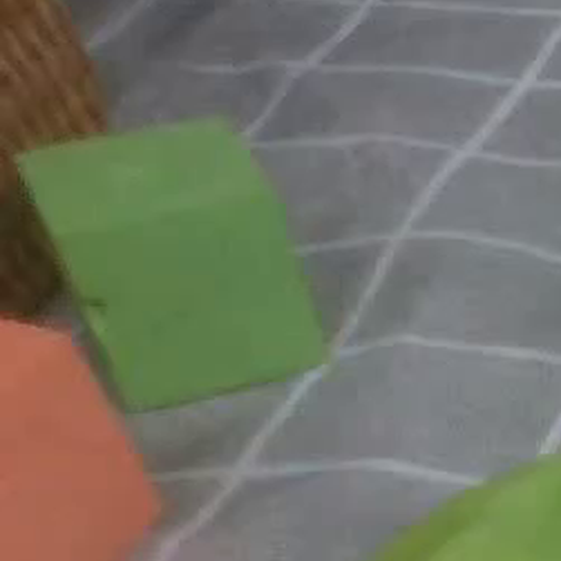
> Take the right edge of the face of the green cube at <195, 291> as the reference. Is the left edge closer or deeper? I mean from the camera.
Closer.
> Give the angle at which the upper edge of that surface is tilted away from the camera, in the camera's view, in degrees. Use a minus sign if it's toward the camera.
-26
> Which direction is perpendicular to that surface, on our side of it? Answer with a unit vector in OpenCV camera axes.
x=0.23, y=0.43, z=-0.88
